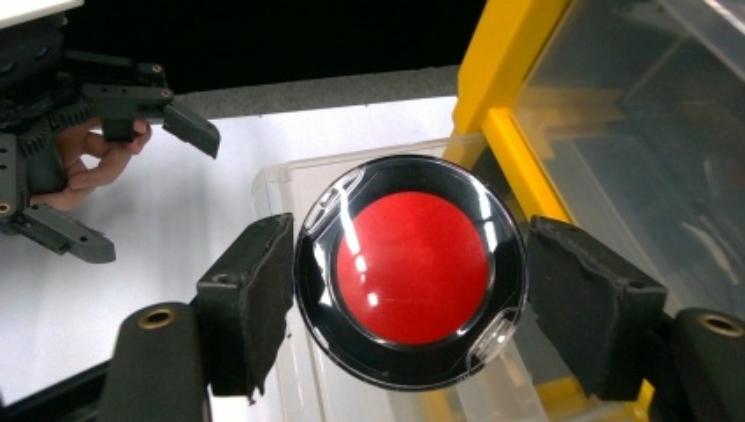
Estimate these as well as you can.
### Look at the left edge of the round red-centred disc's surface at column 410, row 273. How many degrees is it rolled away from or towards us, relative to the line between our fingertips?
0°

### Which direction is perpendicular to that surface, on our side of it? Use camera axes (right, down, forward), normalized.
(0.02, -0.20, -0.98)

